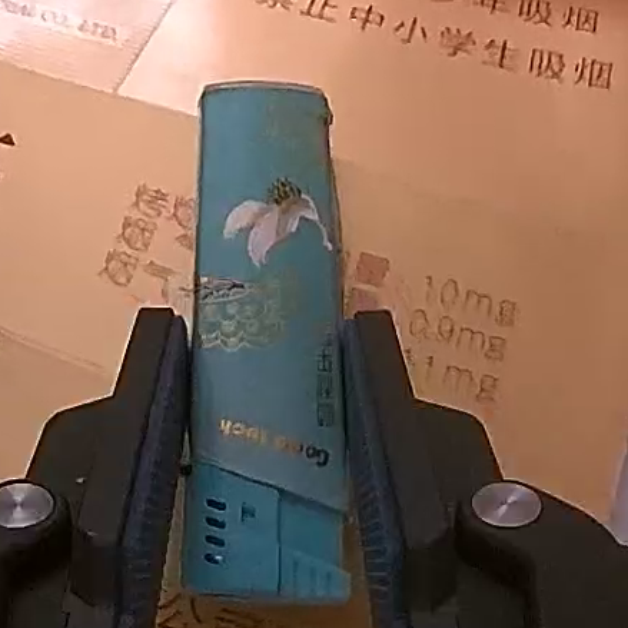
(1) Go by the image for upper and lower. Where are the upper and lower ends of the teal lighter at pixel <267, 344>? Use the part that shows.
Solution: <271, 82> and <263, 603>
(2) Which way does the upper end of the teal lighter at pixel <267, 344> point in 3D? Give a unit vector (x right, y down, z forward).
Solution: (-0.01, -0.93, 0.36)
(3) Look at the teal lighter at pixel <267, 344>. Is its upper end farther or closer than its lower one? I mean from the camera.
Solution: Farther.
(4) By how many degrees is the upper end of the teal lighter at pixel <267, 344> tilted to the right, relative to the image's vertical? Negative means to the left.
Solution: 1
